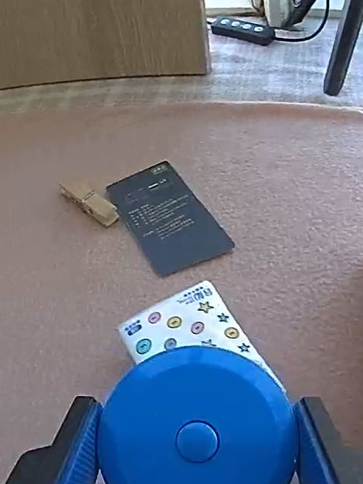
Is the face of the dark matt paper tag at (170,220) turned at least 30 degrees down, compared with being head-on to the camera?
no
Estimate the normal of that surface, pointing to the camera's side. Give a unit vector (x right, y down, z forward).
[-0.18, -0.61, -0.77]
